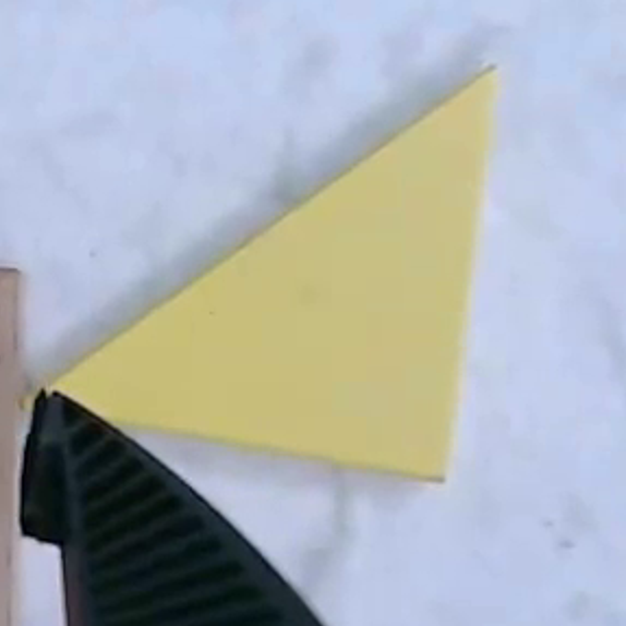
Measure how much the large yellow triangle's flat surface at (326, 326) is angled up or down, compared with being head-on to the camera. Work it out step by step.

Normal (right, down, forward): (0.11, -0.10, -0.99)
Result: 5° up

